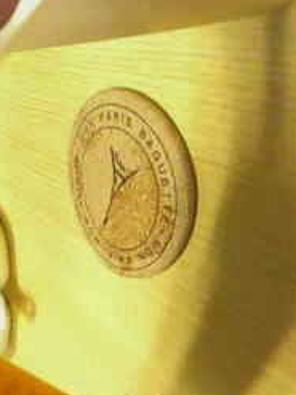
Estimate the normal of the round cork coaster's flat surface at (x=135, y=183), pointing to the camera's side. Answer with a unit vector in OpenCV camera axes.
(-0.72, 0.27, -0.64)
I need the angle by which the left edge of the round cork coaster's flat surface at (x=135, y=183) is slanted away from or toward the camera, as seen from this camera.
away from the camera by 49°
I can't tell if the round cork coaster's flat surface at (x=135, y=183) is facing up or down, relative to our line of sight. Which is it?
down
